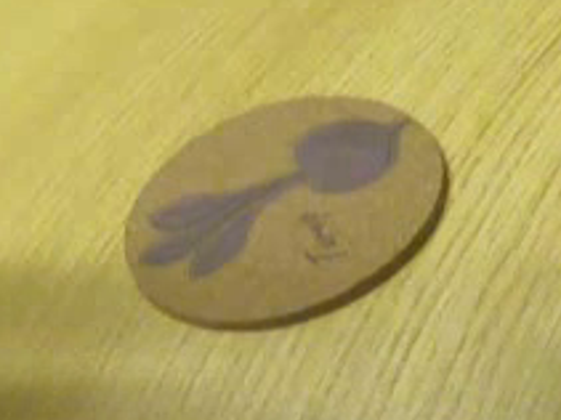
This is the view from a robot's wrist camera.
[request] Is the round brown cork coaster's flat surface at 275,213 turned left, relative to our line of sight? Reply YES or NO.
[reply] YES
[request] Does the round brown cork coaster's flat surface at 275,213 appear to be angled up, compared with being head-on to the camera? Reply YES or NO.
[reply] YES
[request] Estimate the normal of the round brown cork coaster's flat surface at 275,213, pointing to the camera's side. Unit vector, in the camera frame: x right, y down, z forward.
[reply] x=-0.31, y=-0.64, z=-0.71
